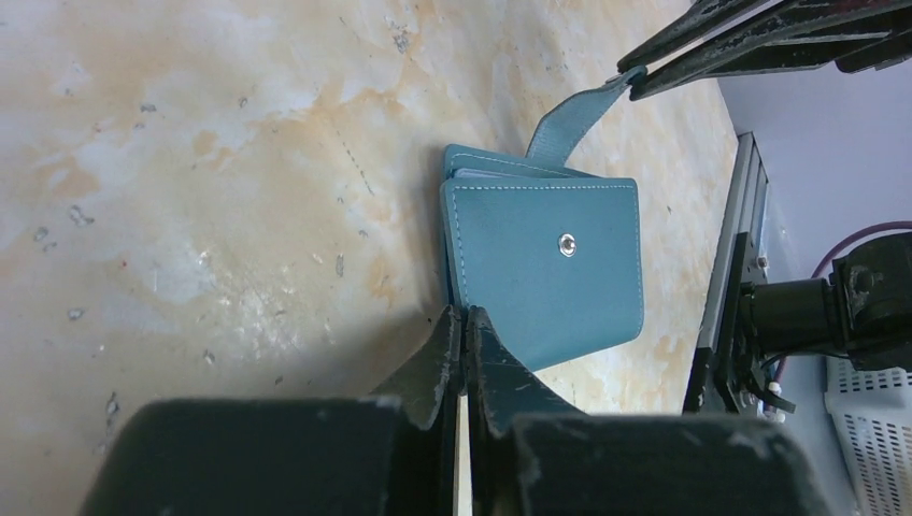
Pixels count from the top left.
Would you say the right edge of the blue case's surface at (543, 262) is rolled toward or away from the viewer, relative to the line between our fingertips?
Away from the viewer
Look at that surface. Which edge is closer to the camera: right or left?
The left edge
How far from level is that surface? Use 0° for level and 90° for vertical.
13 degrees
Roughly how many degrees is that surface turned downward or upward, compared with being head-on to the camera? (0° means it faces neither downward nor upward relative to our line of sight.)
Upward by 2 degrees
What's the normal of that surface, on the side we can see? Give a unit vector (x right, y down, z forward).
[0.56, -0.04, -0.82]
